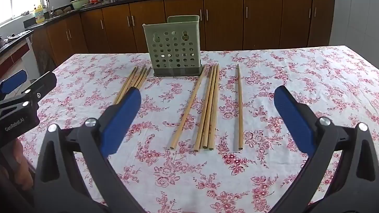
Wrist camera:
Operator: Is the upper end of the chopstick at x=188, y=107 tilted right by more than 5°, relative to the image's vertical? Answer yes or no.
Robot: yes
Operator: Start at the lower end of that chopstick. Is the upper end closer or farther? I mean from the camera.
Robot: farther
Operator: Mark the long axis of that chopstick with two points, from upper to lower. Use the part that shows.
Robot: x=205, y=64 and x=171, y=149
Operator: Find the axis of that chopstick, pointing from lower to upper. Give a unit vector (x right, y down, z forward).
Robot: x=0.28, y=-0.69, z=0.66
